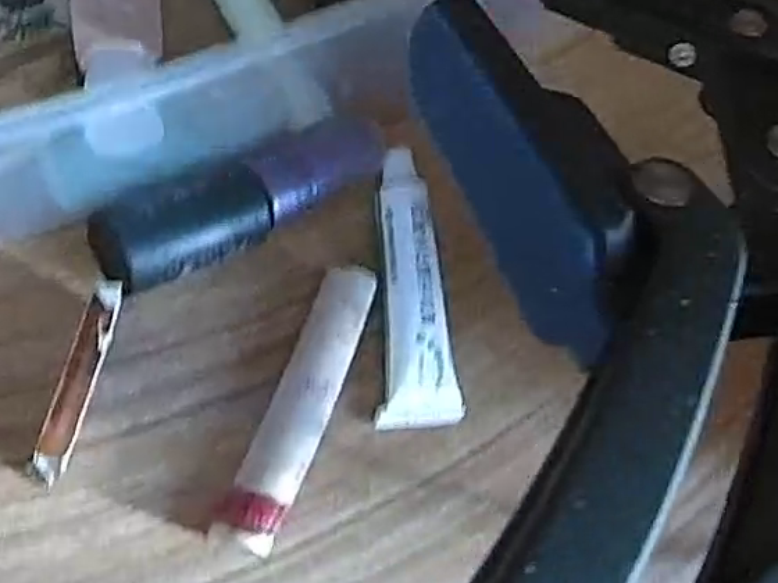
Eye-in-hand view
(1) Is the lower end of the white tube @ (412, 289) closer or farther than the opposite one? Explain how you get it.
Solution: Ends: lower (424, 429); upper (395, 148)
Axis, upper to lower (right, down, forward): [0.12, 0.94, -0.33]
Result: closer
